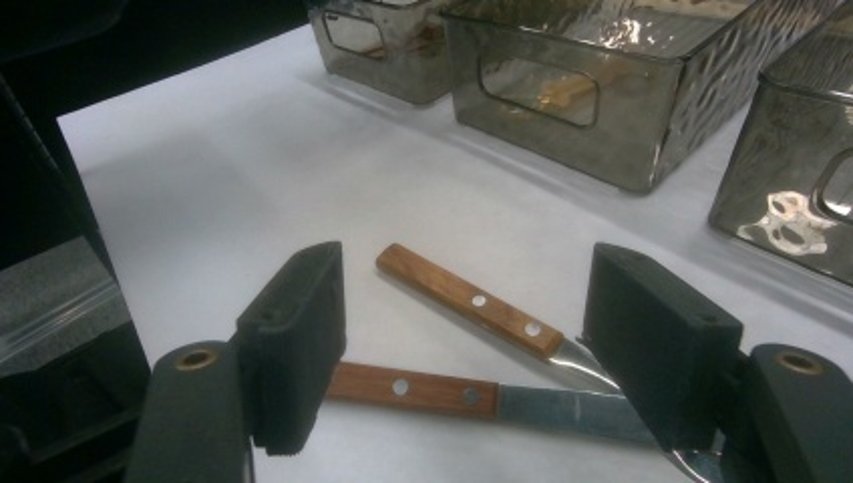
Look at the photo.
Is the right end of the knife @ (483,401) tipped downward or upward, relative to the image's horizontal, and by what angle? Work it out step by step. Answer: Ends: right (654,423); left (329,380)
Result: 8 degrees down.
